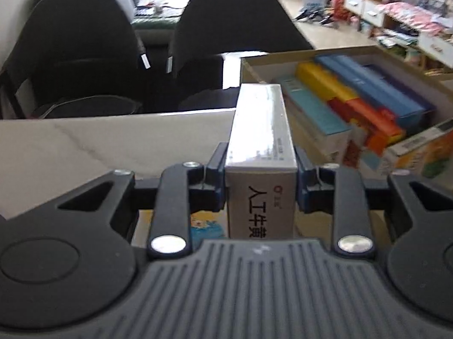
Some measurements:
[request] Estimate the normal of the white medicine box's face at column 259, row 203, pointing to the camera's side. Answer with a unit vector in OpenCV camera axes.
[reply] (-0.15, 0.41, -0.90)
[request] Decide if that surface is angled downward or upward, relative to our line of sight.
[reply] down
